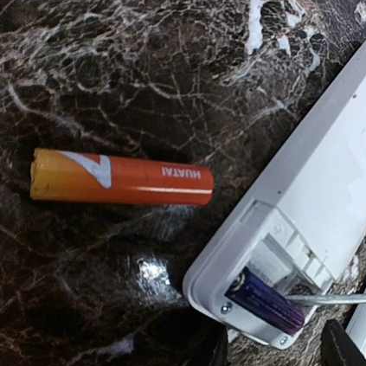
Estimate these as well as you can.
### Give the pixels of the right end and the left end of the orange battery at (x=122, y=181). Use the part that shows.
(x=213, y=190) and (x=30, y=172)

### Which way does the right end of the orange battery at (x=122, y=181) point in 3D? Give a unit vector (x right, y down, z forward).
(0.89, 0.09, 0.45)

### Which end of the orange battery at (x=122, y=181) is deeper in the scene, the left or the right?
Right

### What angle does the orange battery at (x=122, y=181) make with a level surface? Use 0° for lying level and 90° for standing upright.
1 degree

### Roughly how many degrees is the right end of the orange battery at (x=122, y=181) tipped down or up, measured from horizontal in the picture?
6 degrees down

